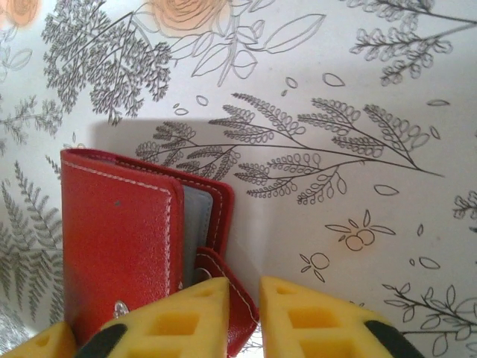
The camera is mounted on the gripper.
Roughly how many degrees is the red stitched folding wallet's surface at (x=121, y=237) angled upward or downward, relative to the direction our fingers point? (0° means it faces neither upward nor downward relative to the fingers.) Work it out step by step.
Normal (right, down, forward): [-0.50, 0.13, -0.85]
Fingers: [0.00, -0.42, 0.91]
Result: Up by 17°.
